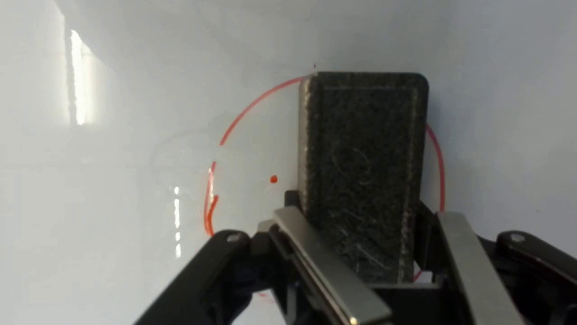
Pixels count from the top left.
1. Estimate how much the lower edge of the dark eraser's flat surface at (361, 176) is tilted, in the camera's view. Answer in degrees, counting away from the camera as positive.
13
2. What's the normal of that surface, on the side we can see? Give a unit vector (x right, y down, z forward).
(0.04, 0.17, -0.98)
